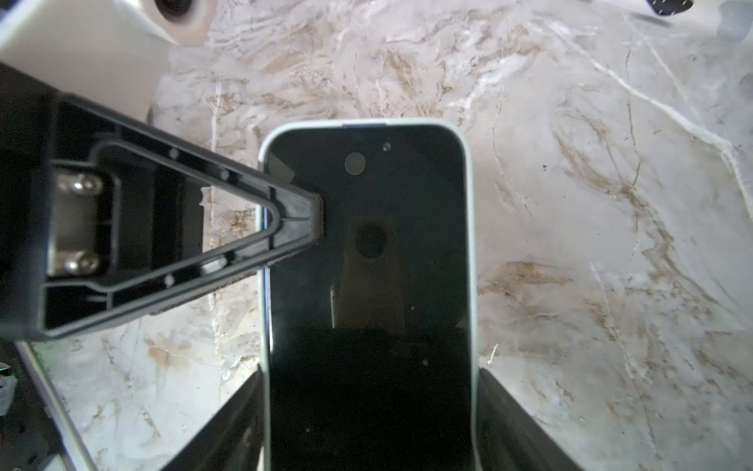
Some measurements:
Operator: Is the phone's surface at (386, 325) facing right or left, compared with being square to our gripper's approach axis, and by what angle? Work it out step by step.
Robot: Normal (right, down, forward): x=-0.04, y=-0.08, z=-1.00
Fingers: x=-0.03, y=-0.46, z=0.89
Result: left by 4°
